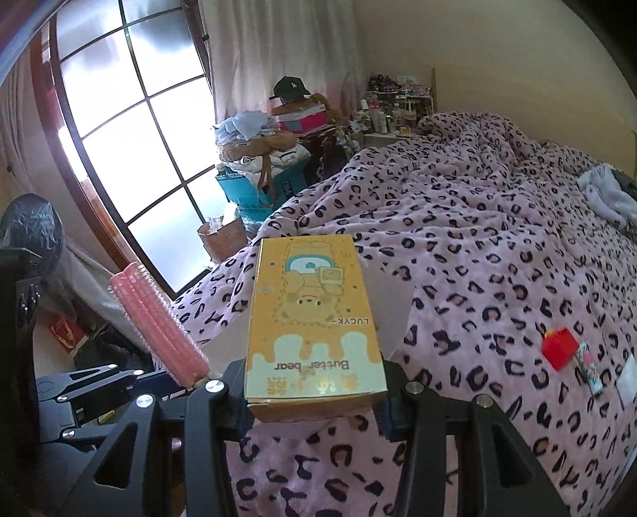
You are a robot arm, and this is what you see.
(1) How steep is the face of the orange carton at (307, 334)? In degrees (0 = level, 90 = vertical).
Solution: 16 degrees
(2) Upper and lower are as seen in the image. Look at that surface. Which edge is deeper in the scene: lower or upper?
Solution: upper
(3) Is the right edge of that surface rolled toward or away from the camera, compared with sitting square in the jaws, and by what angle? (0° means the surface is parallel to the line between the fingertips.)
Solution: 0 degrees
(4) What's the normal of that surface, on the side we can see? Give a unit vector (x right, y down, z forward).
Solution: [0.01, -0.71, -0.70]
